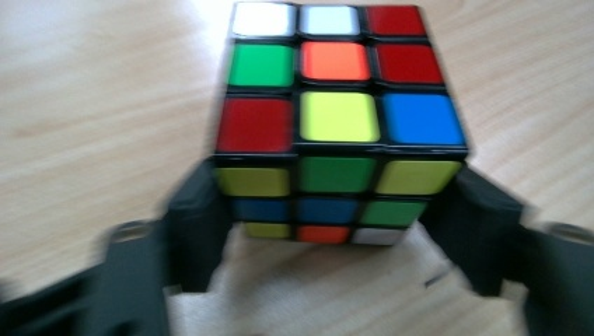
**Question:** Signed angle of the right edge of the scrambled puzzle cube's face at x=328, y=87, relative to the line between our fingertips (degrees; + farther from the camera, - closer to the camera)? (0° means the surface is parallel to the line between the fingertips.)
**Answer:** -2

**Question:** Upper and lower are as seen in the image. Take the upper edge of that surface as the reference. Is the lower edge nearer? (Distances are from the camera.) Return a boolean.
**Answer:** True

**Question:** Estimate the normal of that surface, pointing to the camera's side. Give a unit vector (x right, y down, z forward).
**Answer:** [-0.02, -0.49, -0.87]

